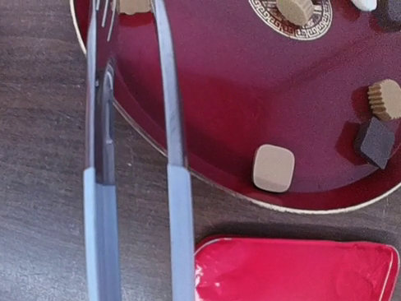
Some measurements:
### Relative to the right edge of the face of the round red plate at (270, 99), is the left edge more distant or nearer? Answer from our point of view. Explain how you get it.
Normal (right, down, forward): x=0.12, y=-0.04, z=-0.99
Result: nearer

